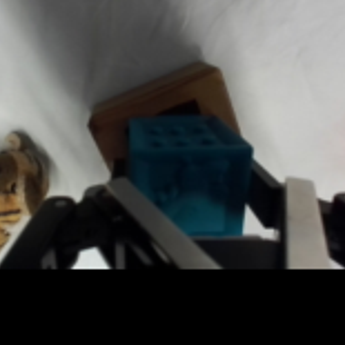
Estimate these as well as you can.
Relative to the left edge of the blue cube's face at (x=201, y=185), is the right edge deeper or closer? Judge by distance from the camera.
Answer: deeper
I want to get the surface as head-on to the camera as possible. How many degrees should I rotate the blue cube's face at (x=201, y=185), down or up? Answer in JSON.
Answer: {"turn": "up", "degrees": 25}
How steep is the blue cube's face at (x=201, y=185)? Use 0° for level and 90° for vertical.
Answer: 6°
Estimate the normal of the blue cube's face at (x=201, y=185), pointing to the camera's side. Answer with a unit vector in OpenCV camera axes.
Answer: [0.17, 0.37, -0.91]
